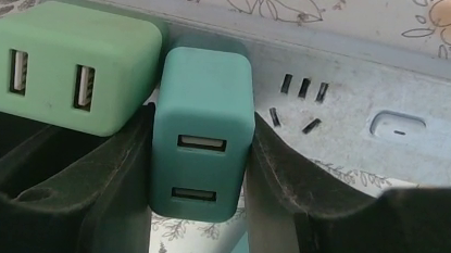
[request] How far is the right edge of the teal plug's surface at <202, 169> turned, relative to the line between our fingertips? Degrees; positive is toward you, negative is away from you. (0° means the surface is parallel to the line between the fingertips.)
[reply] 1
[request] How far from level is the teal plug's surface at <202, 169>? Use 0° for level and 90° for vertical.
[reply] 8°
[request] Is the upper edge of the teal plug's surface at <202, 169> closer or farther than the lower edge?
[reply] Closer
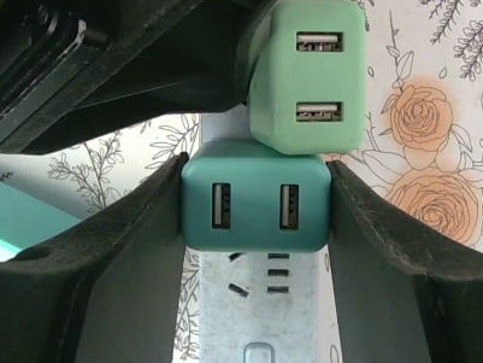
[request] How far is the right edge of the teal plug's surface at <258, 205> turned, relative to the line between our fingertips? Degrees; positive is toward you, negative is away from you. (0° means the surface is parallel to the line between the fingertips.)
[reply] -1
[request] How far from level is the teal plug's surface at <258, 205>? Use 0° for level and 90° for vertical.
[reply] 2°
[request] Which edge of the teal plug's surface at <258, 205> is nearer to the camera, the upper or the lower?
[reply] The upper edge
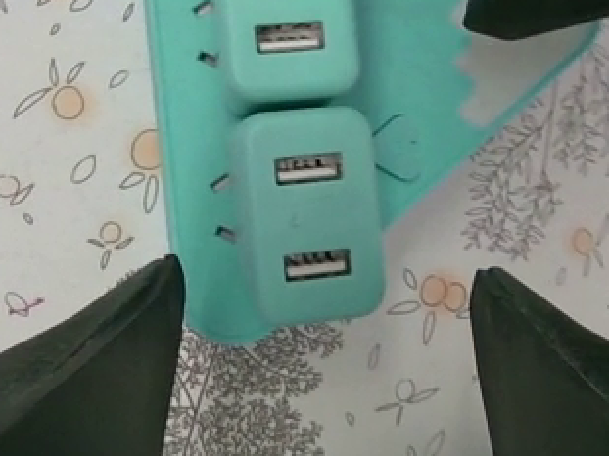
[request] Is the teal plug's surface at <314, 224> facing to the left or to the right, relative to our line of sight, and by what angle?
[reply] 10° to the right
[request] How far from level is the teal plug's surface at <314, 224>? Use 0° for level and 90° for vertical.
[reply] 12°
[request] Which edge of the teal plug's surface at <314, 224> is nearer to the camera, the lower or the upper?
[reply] The upper edge
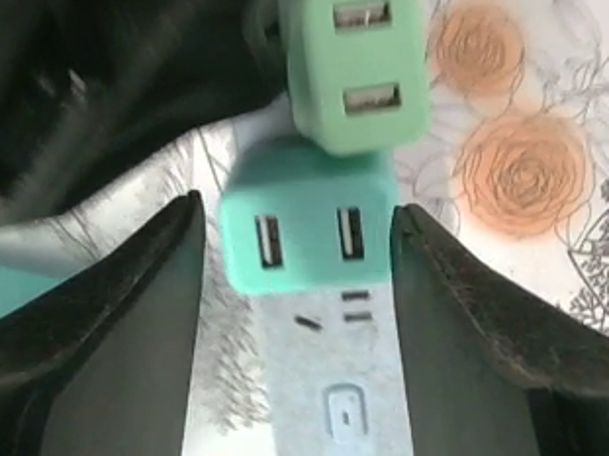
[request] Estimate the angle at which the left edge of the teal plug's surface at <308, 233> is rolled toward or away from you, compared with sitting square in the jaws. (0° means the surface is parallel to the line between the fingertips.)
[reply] 2° away from me
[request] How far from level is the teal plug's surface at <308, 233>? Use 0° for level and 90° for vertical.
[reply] 1°
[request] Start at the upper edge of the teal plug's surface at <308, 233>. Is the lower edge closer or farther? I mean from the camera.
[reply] Farther
